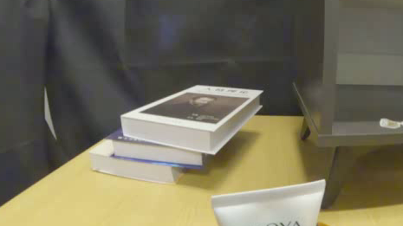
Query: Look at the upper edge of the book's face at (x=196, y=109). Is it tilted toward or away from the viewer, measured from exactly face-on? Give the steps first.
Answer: Normal (right, down, forward): (-0.02, -0.93, -0.35)
Result: away
